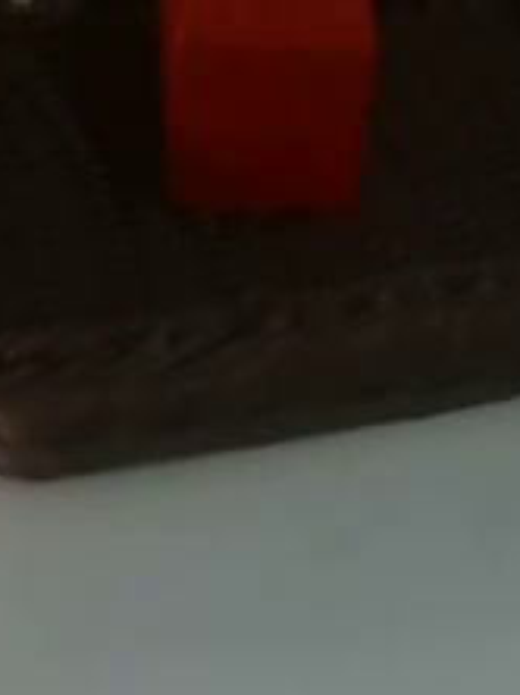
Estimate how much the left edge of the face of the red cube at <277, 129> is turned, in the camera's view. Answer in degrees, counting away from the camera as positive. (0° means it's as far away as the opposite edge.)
-5
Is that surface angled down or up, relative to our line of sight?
down
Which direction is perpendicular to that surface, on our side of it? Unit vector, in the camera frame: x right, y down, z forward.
x=0.07, y=0.73, z=-0.68
